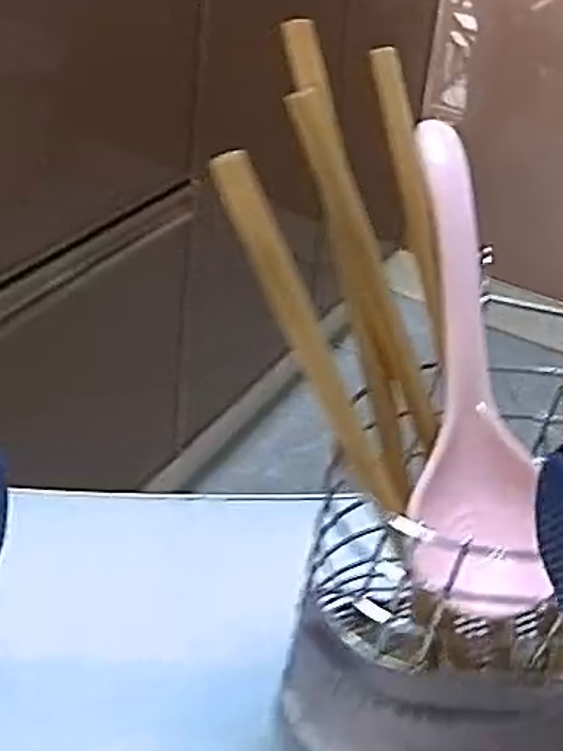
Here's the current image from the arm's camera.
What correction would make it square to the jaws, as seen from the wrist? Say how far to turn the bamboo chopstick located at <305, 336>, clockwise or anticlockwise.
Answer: Turn it 24° clockwise
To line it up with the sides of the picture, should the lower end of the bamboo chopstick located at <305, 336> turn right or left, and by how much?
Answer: Turn it 24° left
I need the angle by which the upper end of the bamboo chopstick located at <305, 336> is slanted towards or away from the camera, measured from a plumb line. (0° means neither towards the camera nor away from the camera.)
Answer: 8° away
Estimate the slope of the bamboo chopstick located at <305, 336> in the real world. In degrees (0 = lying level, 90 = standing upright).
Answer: 58°
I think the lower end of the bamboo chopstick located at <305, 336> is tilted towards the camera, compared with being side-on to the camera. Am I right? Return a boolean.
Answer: False
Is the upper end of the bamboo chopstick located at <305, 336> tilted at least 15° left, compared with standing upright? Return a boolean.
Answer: True
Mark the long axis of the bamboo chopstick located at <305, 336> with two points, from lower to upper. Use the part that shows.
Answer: <388, 518> and <223, 153>
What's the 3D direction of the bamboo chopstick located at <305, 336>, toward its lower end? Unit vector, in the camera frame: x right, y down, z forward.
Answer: [0.39, 0.83, 0.40]
